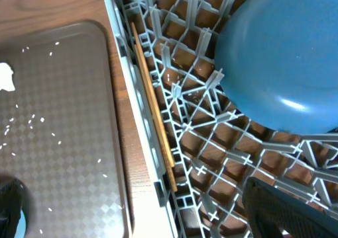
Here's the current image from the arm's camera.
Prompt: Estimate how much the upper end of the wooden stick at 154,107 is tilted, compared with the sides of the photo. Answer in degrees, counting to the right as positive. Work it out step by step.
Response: Ends: upper 131,23; lower 176,191
Result: -15

